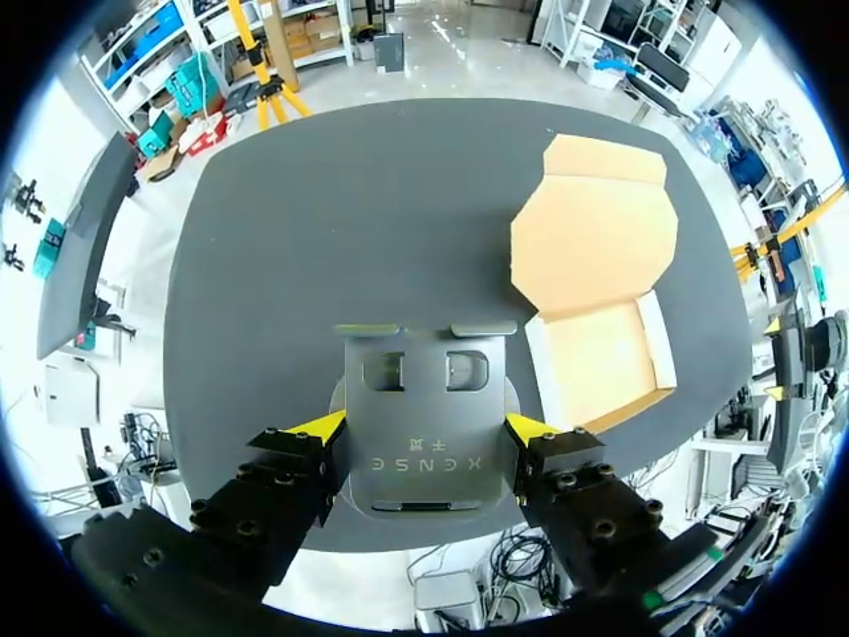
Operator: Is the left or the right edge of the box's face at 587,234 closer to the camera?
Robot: left
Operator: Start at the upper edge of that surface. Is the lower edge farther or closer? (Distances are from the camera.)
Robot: farther
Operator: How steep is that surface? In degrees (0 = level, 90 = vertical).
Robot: 42°
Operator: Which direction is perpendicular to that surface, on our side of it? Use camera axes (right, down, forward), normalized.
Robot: [0.15, 0.47, -0.87]
